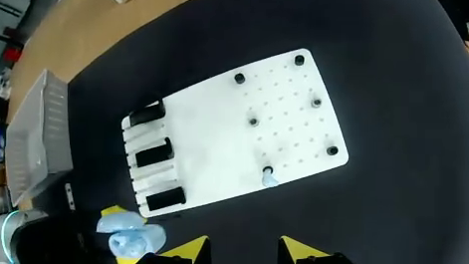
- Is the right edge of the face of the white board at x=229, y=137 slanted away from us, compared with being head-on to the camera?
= Nope
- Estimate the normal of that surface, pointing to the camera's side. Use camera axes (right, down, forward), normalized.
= x=-0.22, y=-0.15, z=-0.96
